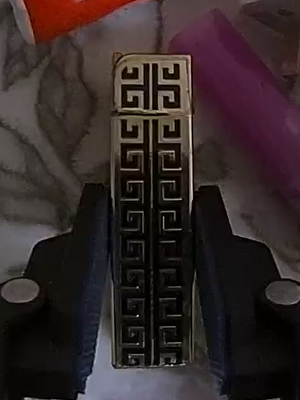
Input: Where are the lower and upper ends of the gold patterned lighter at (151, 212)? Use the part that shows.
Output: (149, 368) and (152, 54)
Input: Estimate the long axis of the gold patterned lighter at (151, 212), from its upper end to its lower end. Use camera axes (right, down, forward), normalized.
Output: [-0.01, 1.00, 0.05]
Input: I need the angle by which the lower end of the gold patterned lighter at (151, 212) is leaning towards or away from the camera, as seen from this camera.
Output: away from the camera by 5°
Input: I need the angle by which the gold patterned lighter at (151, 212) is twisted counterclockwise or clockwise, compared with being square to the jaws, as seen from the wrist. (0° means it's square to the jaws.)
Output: clockwise by 1°
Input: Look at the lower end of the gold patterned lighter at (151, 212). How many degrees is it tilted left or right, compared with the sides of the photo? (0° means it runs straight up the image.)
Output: left by 1°
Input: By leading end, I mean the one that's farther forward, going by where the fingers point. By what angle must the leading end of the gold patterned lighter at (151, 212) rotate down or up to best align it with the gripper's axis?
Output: turn it down by 62°
